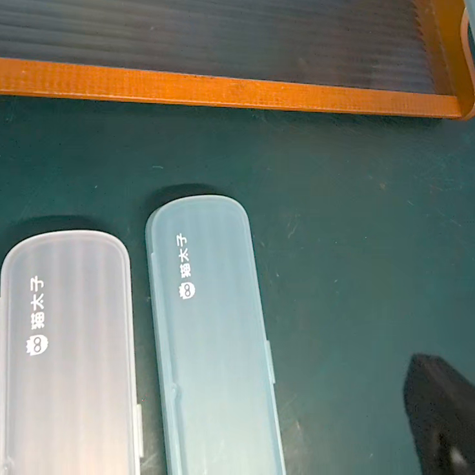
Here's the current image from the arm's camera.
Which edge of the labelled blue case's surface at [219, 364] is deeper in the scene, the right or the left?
Right
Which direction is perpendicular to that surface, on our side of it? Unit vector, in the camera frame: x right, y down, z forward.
(0.49, -0.01, -0.87)
